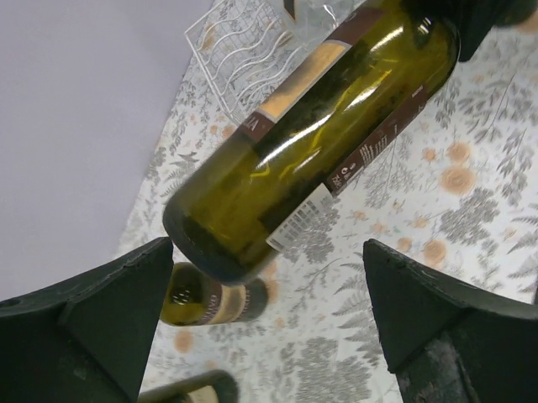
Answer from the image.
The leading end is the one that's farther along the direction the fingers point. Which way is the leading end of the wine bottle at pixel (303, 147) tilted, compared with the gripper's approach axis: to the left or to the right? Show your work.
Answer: Ends: upper (435, 7); lower (192, 263)
Axis, lower to upper (right, down, forward): (0.69, -0.72, -0.01)
Fingers: (0.01, -0.76, 0.66)
Result: Right
